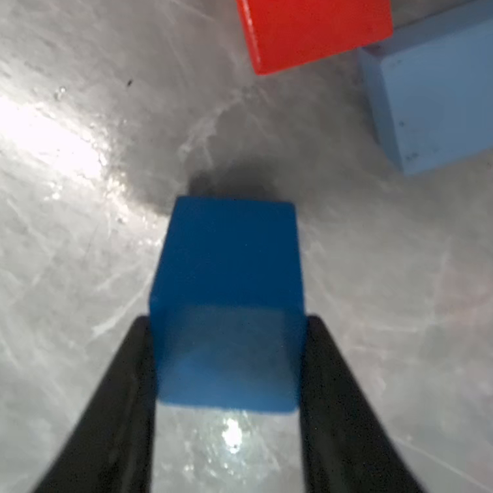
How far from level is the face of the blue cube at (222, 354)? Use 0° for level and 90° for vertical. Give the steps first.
Normal (right, down, forward): [0.03, 0.56, -0.83]
Up: [0.15, 0.60, -0.79]
Result: 7 deg.
